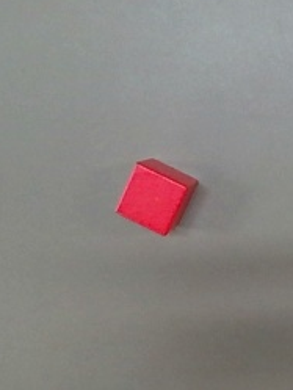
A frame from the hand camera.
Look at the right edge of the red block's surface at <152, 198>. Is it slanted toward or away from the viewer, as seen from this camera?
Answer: Toward
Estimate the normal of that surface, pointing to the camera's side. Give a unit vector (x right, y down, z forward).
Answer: (-0.28, 0.12, -0.95)
